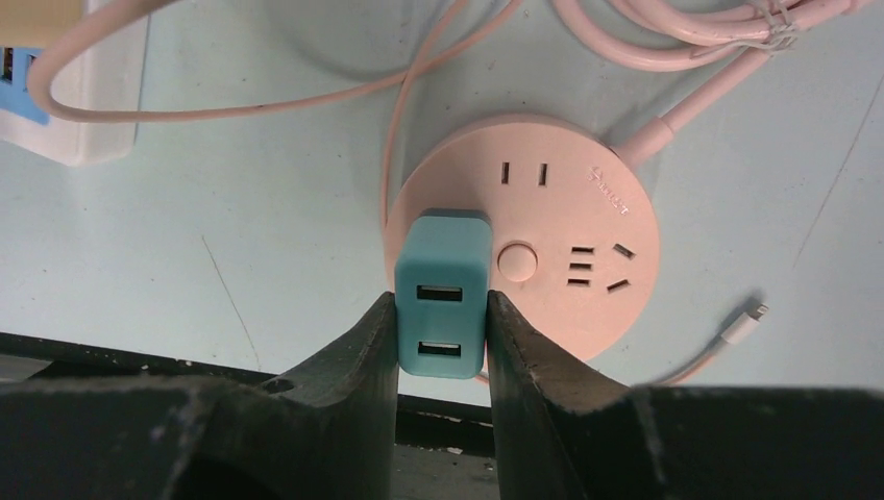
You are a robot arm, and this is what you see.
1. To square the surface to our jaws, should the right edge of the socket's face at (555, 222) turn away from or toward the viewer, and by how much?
turn it 6° away from the viewer
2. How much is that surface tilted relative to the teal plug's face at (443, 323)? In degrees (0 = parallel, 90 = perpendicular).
6°
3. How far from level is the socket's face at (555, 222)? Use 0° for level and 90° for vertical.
3°
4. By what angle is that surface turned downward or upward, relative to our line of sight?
15° downward
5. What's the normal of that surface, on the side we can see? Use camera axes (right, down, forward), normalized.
(-0.11, 0.31, -0.94)
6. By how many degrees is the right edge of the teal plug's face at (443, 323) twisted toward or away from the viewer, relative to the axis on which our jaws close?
1° toward the viewer
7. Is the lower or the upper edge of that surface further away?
the lower edge
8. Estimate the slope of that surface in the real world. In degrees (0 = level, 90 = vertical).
9°
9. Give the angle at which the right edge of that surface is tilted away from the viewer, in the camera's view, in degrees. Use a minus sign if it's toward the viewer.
-1
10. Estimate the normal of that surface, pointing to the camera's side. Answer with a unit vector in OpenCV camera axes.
(-0.03, 0.24, -0.97)
